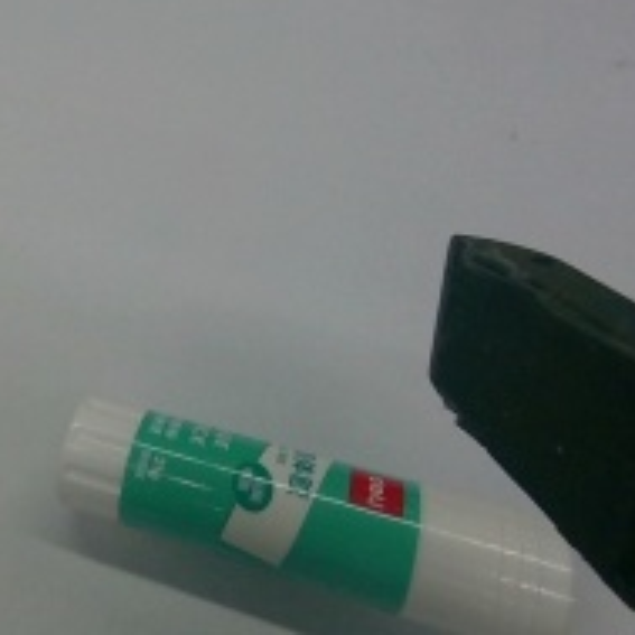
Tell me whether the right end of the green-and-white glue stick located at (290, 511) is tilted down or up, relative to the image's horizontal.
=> Down
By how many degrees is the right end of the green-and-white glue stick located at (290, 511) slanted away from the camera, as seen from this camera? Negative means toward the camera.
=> 3
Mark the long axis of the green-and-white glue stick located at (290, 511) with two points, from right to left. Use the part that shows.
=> (568, 594) and (65, 444)
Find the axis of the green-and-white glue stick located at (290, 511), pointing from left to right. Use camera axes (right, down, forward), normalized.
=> x=0.98, y=0.21, z=0.04
